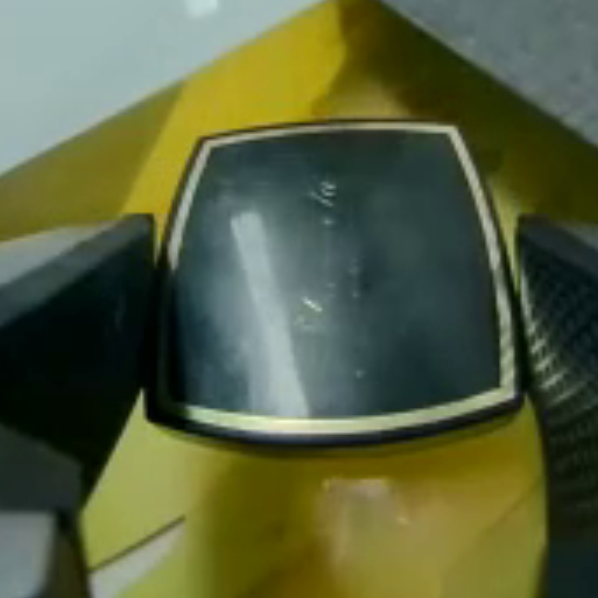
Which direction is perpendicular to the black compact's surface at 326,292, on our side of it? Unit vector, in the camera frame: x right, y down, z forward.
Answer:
x=-0.09, y=-0.12, z=-0.99
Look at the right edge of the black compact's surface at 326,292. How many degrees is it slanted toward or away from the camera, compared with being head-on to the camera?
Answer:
2° toward the camera
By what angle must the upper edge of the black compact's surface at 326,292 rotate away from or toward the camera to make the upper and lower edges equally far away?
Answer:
turn it 8° toward the camera
